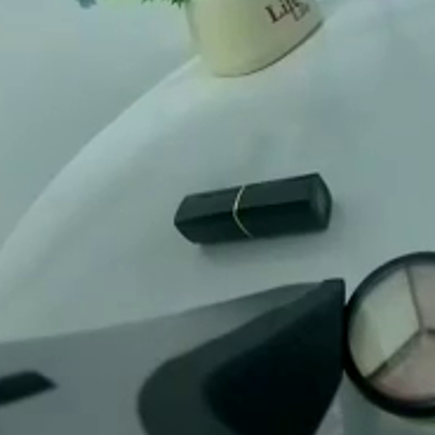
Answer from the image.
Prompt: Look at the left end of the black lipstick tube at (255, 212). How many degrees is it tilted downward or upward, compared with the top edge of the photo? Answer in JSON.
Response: {"direction": "down", "degrees": 9}

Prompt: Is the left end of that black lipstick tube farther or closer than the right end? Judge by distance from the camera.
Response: Farther.

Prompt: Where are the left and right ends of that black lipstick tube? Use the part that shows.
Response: (174, 224) and (331, 198)

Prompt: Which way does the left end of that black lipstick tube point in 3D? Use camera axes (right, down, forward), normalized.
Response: [-0.78, 0.12, 0.61]

